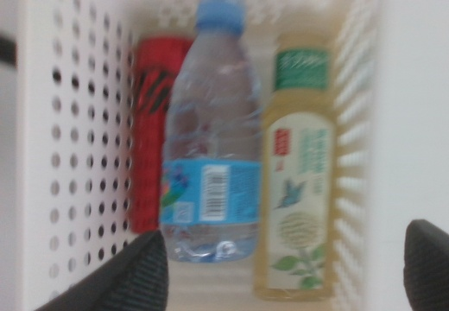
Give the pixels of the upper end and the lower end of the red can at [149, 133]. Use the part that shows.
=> [159, 32] and [140, 233]
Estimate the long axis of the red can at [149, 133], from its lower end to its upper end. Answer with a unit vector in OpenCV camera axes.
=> x=0.11, y=-0.99, z=-0.08
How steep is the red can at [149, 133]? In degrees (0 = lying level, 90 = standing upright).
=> 7°
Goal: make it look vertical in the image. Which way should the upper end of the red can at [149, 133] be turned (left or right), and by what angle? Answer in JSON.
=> {"turn": "left", "degrees": 5}
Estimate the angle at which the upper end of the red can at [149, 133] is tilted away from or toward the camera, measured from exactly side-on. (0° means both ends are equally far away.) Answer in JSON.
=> {"direction": "toward", "degrees": 3}
